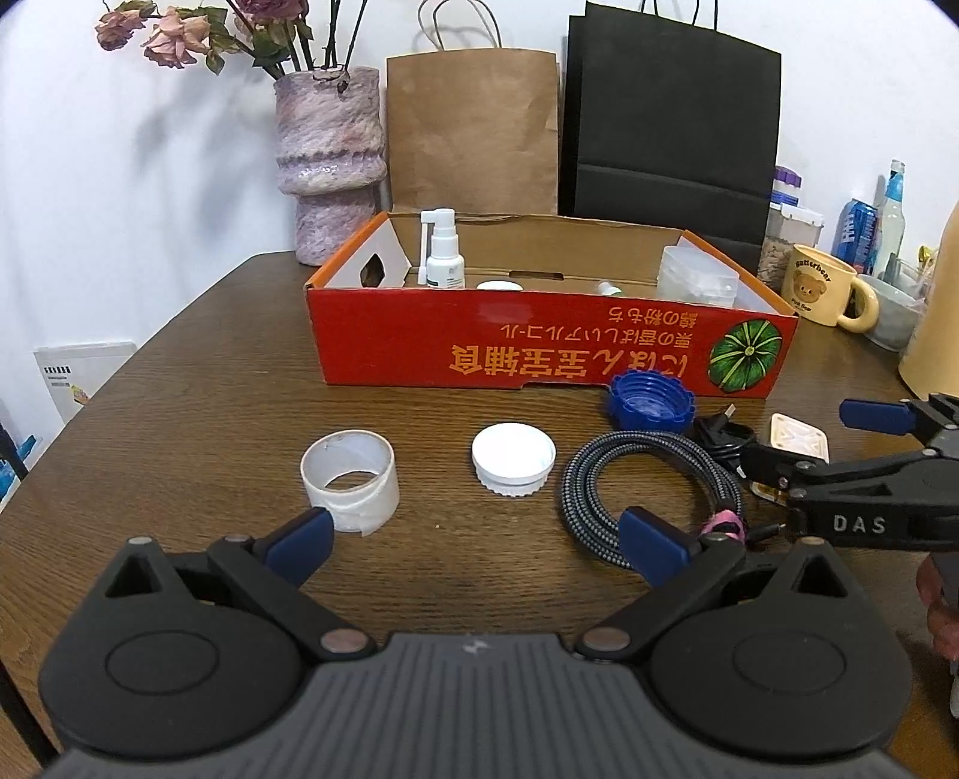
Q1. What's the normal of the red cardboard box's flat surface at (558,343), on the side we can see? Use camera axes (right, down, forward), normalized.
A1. [-0.02, 0.60, -0.80]

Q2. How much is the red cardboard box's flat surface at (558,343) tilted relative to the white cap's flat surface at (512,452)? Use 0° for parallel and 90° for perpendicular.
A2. 88°

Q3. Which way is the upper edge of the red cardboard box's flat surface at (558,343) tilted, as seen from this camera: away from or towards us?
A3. towards

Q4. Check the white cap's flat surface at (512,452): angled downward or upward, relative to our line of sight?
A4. up

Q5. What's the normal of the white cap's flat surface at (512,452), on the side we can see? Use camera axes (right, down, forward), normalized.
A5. [0.04, -0.81, -0.58]

